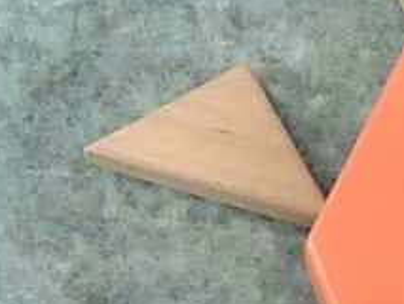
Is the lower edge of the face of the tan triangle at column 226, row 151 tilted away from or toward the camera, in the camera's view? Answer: toward
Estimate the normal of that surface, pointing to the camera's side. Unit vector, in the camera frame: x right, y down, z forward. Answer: x=-0.02, y=-0.37, z=-0.93
